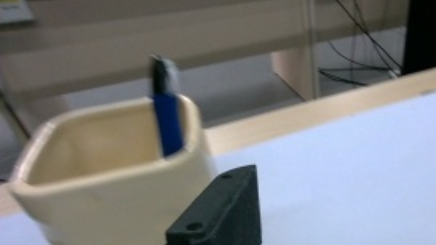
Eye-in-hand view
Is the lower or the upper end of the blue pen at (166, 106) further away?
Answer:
the lower end
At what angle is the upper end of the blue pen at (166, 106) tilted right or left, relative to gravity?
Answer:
11 deg right
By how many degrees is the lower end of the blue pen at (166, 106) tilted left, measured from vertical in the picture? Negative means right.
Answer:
-8
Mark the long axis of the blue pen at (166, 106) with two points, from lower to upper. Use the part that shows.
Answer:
(173, 155) and (159, 55)
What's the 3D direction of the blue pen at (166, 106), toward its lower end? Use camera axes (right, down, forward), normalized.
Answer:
[0.03, 0.90, 0.43]
